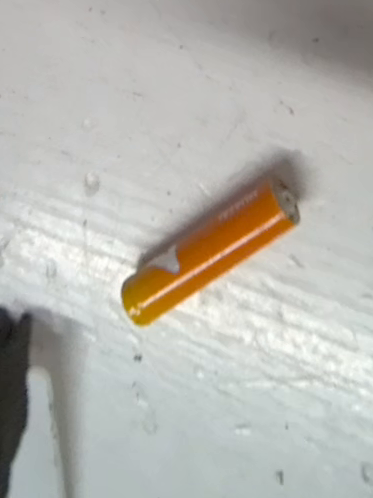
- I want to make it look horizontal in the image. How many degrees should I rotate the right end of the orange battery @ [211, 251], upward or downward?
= turn it downward by 35 deg
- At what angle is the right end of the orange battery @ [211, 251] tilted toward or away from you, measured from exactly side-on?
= toward me by 27 deg
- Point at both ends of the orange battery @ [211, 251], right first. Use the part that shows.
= [292, 195] and [126, 310]
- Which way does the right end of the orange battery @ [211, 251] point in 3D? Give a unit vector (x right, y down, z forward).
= [0.75, -0.46, -0.48]
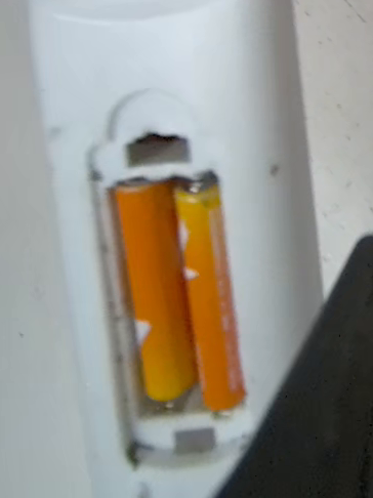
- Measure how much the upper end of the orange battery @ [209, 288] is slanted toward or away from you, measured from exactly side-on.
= toward me by 31 deg
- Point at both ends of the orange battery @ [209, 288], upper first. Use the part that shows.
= [194, 177] and [226, 411]
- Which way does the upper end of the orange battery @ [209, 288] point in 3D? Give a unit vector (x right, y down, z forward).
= [-0.21, -0.86, -0.47]
